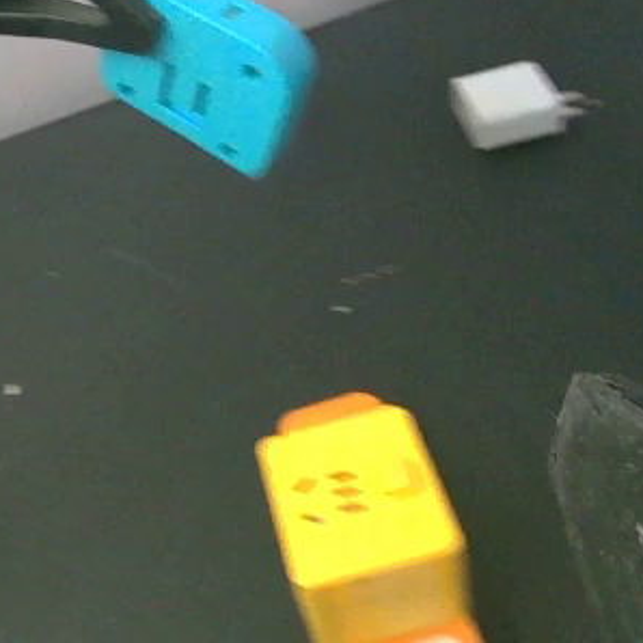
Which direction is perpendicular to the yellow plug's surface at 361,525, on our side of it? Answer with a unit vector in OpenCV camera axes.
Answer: (-0.13, -0.59, -0.80)
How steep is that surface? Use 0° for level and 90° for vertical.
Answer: 1 deg
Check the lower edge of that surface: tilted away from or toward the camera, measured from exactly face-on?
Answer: toward
